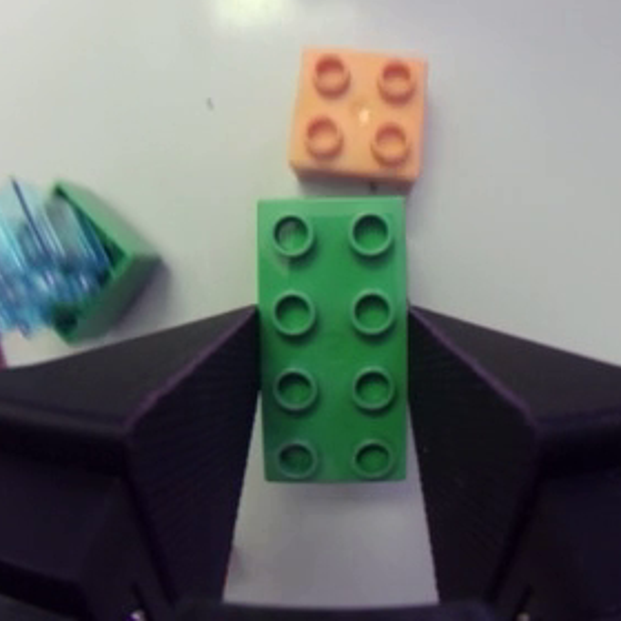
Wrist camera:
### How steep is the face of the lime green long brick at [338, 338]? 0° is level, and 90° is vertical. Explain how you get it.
Normal (right, down, forward): x=-0.09, y=0.07, z=-0.99
Up: x=-0.10, y=0.08, z=-0.99
Result: 1 degree

